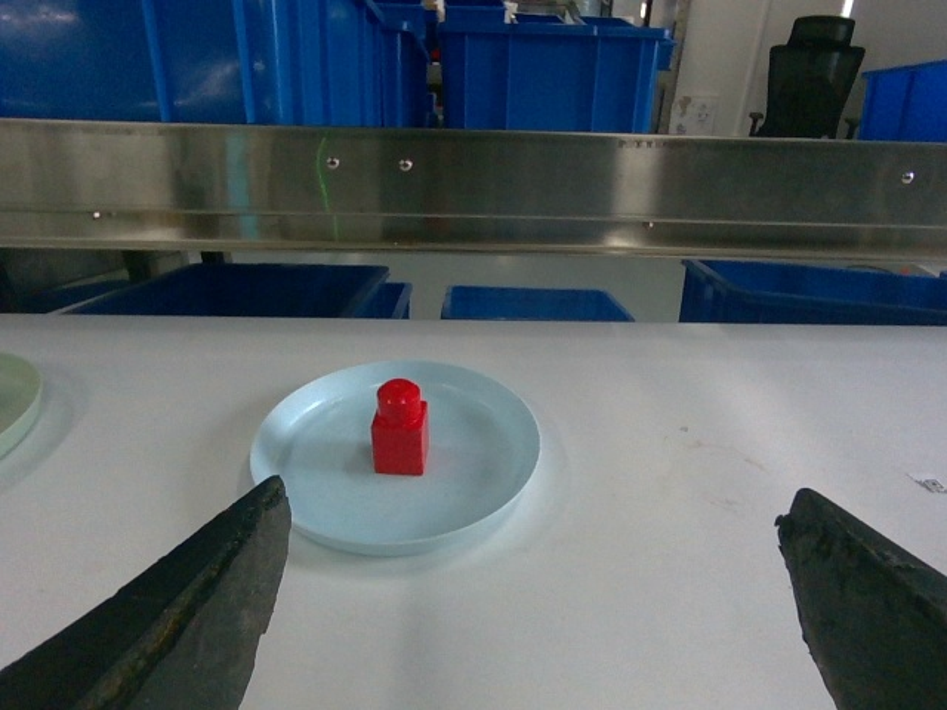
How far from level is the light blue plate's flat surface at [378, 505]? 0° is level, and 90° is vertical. 2 degrees.
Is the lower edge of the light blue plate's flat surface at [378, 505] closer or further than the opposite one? Closer.
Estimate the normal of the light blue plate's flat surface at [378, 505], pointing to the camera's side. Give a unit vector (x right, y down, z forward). x=0.02, y=-0.85, z=-0.52
